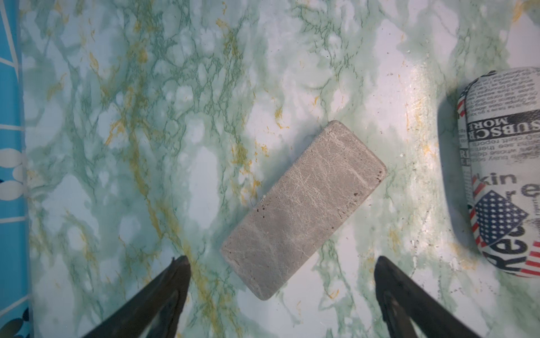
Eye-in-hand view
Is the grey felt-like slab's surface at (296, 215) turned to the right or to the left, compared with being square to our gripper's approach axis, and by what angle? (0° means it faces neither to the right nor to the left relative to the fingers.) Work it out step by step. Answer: Normal (right, down, forward): (-0.19, 0.04, -0.98)
Fingers: (0.04, -0.49, 0.87)
Result: 9 degrees to the left
